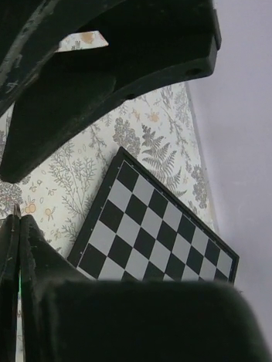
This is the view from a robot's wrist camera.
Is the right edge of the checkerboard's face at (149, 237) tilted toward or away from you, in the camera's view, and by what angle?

49° away from me

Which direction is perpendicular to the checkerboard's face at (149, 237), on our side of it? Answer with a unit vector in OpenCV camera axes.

x=0.72, y=-0.19, z=-0.67

